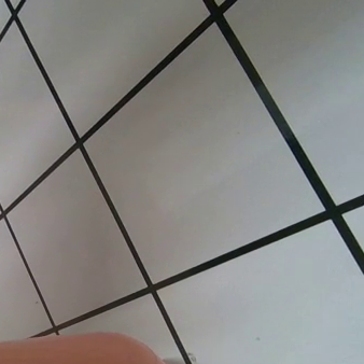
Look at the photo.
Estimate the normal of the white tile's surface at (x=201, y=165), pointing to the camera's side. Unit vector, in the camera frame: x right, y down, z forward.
[-0.49, 0.11, -0.86]
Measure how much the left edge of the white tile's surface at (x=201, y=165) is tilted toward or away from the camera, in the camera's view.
27 deg away
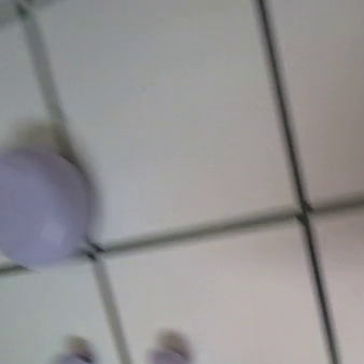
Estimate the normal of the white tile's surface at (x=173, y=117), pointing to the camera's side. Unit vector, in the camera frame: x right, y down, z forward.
[-0.63, 0.05, -0.77]
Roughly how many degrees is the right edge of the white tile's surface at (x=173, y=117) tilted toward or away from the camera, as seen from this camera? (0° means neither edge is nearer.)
40 deg toward
